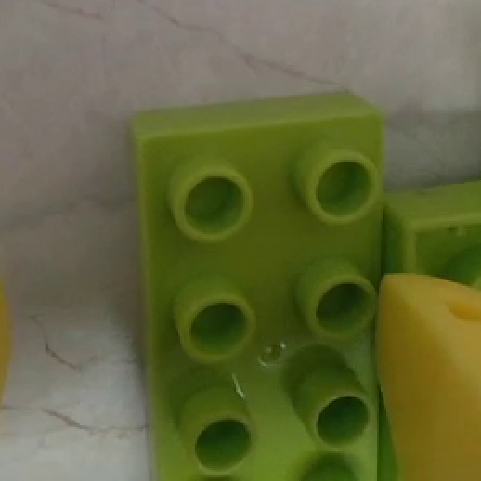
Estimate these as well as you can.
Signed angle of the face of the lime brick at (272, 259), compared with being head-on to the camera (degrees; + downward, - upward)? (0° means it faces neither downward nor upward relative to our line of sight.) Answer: 28
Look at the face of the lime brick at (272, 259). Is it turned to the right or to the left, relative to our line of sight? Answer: right
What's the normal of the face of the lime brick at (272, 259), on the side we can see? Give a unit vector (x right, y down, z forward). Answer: [0.27, 0.44, -0.86]
